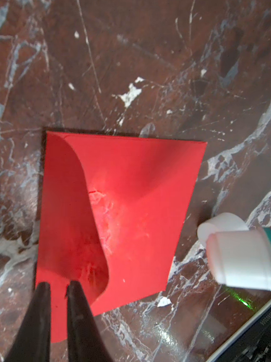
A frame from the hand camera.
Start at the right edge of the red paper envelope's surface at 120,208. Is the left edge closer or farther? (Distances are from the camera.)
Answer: Closer
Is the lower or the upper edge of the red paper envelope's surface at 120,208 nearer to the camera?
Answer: Upper
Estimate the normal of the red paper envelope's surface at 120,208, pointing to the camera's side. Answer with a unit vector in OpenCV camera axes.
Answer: x=0.68, y=0.31, z=-0.67
